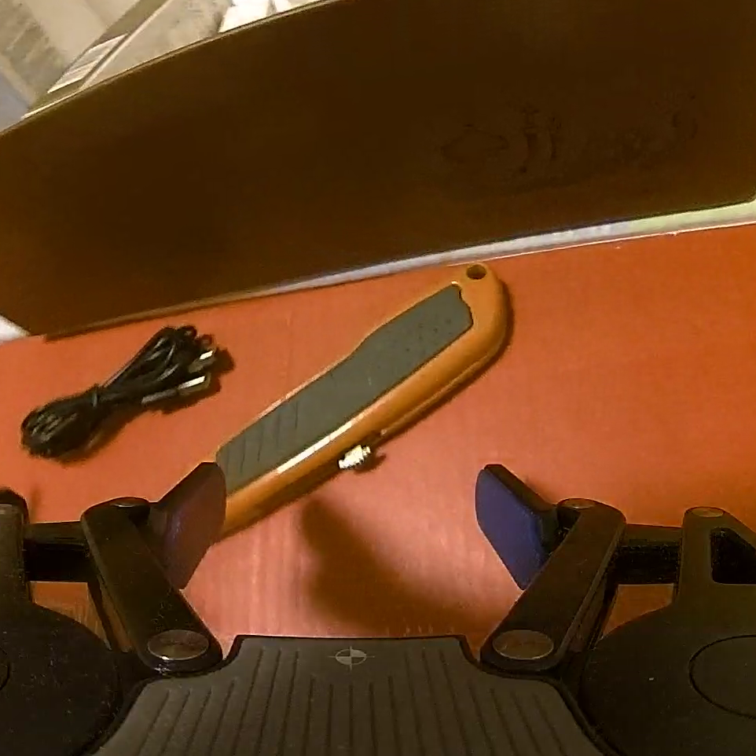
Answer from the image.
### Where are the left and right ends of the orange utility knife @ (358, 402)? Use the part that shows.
(207, 510) and (507, 291)

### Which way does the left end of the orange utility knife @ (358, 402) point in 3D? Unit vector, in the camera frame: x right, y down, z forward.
x=-0.80, y=0.59, z=0.02

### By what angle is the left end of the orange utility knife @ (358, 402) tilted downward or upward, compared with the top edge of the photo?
downward by 36 degrees

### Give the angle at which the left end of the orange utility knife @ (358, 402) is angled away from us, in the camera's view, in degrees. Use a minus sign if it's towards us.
4

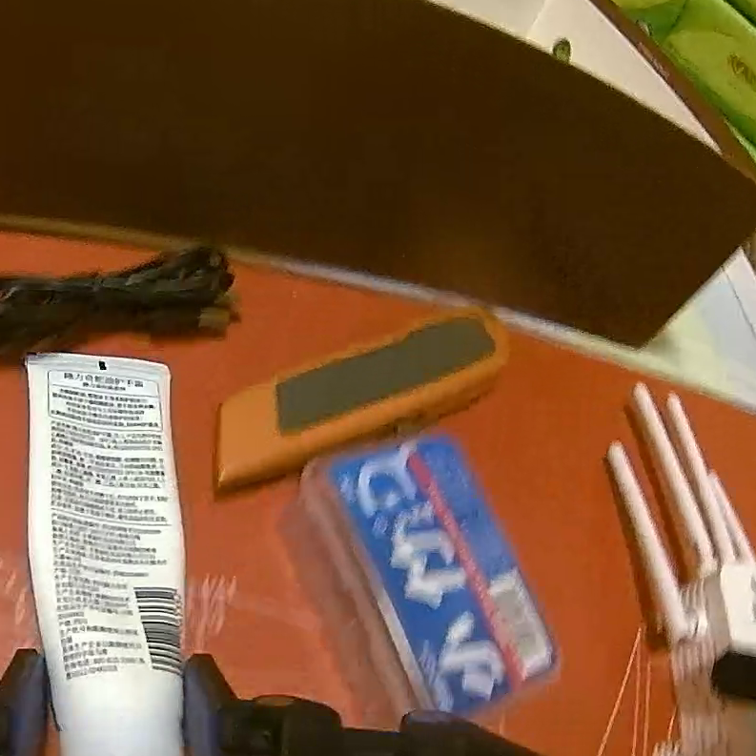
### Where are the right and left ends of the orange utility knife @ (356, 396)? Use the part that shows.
(507, 337) and (203, 456)

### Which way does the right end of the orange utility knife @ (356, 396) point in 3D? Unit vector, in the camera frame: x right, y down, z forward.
x=0.71, y=-0.27, z=0.65

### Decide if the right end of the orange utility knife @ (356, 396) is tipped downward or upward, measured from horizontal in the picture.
upward

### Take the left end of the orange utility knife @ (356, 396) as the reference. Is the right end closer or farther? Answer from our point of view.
farther

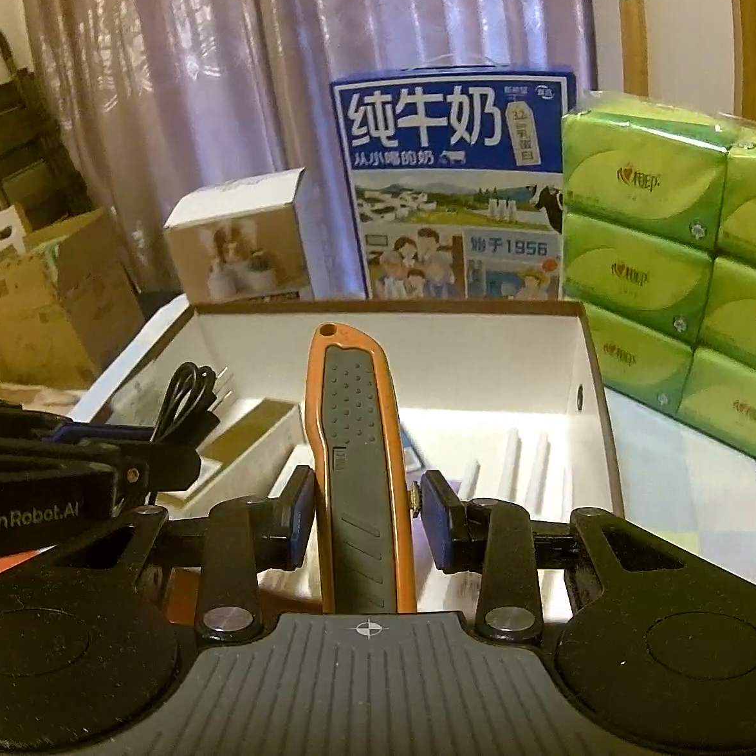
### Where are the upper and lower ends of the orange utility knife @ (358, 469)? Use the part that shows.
(344, 321) and (373, 616)

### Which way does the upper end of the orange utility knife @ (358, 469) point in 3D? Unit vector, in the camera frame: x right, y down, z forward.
x=-0.11, y=-0.81, z=0.58

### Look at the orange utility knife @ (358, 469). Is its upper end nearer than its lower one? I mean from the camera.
no

